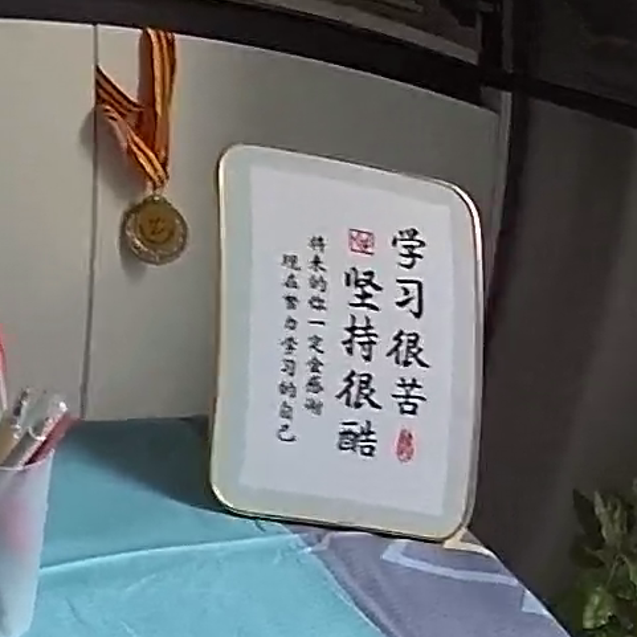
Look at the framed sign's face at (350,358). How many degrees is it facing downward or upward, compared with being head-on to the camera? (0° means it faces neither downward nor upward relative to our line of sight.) Upward by 6°
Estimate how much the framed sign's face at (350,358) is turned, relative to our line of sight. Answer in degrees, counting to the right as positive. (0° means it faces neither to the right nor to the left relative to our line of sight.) 21
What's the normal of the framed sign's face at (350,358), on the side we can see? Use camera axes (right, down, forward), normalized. (0.33, -0.15, -0.93)
